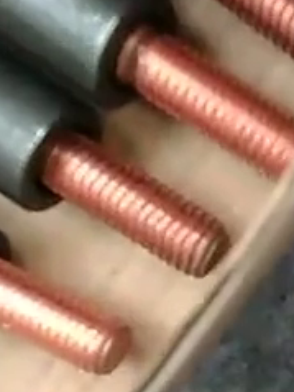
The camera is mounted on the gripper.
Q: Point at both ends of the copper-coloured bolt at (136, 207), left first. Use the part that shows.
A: (44, 150) and (220, 259)
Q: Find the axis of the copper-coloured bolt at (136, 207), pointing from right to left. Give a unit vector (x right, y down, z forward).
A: x=-0.82, y=-0.51, z=0.28
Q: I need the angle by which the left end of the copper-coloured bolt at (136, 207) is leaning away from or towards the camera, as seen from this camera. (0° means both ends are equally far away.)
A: 17 degrees away
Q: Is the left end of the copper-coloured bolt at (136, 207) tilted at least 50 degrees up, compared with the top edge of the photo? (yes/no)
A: no
